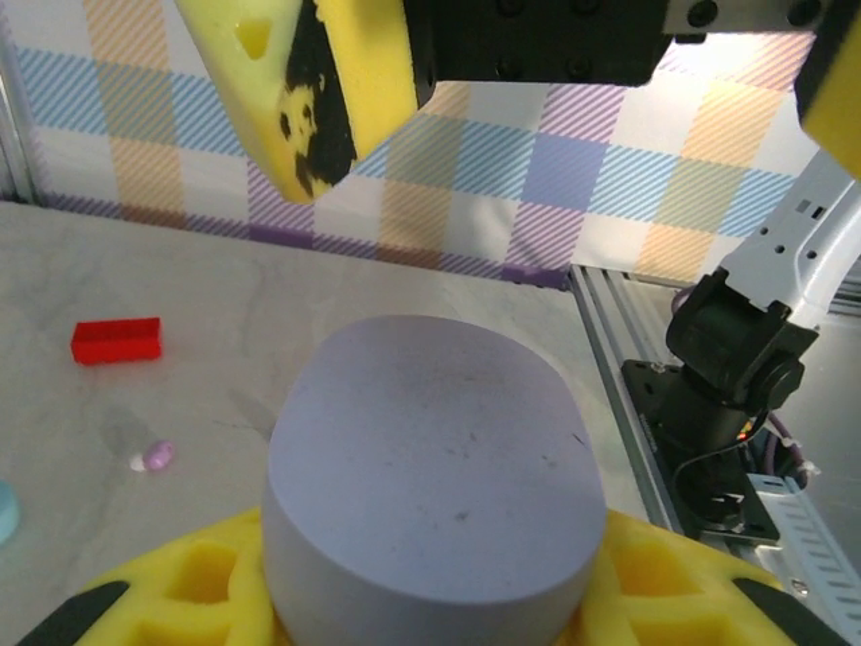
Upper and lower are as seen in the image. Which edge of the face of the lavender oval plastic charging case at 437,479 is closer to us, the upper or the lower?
Lower
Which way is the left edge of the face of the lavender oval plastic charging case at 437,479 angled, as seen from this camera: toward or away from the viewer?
Toward
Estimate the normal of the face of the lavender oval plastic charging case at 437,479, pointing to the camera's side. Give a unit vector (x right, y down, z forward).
[0.15, -0.83, -0.54]
